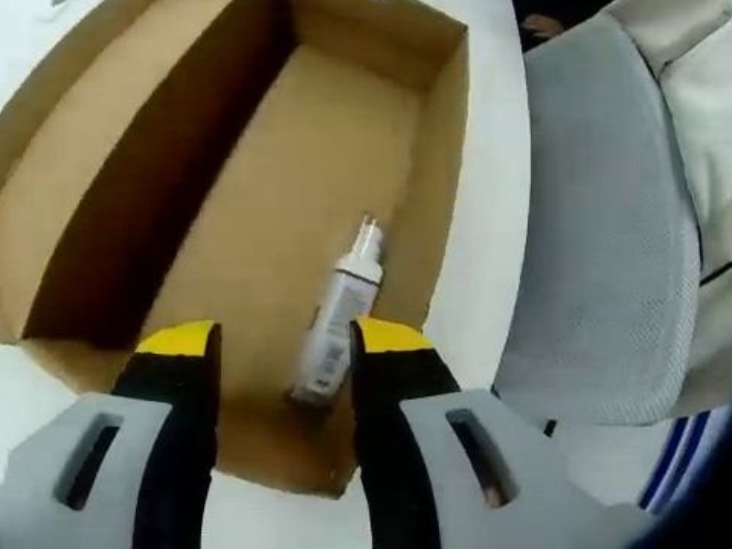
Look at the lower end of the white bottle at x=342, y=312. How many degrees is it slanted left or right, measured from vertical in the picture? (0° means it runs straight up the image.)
Left by 21°
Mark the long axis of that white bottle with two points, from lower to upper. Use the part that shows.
x=305, y=402 and x=374, y=218
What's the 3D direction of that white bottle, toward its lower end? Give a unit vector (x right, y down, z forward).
(-0.29, 0.92, -0.25)
